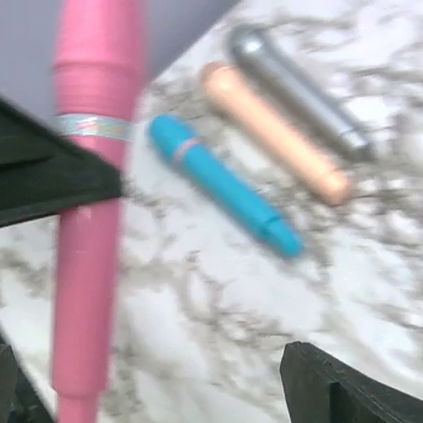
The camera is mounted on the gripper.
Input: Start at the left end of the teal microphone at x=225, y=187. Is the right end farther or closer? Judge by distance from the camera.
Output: closer
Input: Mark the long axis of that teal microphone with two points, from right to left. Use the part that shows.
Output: x=298, y=253 and x=151, y=120
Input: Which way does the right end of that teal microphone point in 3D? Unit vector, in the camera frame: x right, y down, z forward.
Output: x=0.61, y=0.59, z=-0.53
